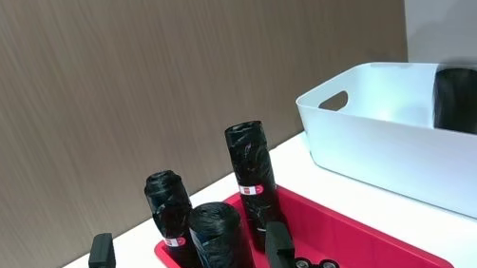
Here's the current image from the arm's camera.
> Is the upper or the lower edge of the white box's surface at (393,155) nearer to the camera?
Upper
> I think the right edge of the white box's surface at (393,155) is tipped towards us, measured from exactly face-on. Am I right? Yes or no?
Yes
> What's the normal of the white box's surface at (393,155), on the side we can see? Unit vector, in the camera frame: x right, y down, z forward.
[-0.74, 0.49, -0.45]
